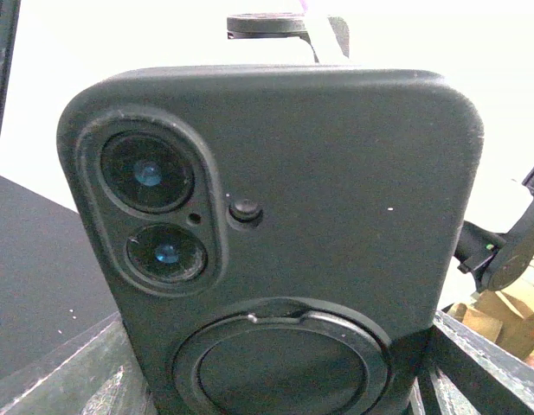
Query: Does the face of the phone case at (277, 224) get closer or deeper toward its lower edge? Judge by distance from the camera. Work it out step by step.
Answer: Normal (right, down, forward): [0.01, 0.45, -0.89]
Result: Deeper
